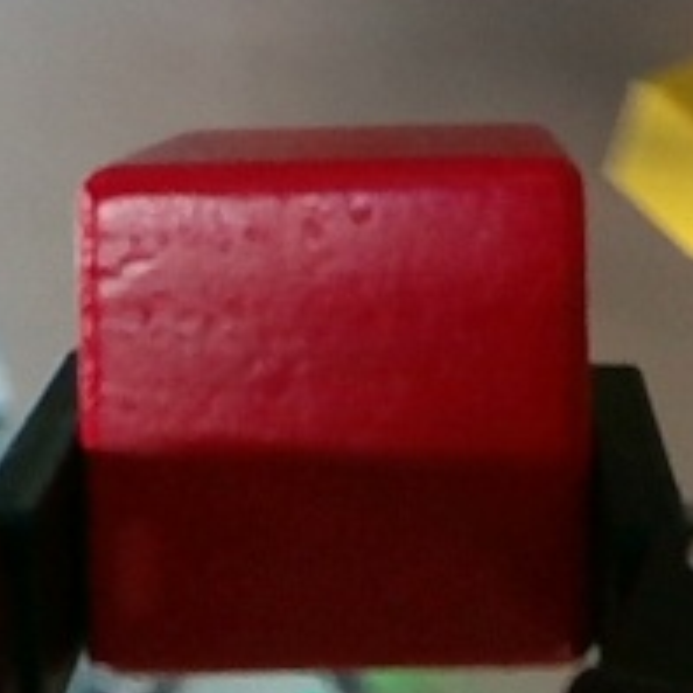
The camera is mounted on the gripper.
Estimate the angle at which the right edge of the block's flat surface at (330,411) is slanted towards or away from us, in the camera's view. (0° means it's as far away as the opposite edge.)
7° towards.
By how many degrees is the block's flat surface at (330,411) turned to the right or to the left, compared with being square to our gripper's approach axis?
3° left.
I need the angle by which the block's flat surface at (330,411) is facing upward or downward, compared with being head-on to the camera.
14° down.
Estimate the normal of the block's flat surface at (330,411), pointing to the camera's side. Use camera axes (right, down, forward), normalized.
(-0.12, 0.20, -0.97)
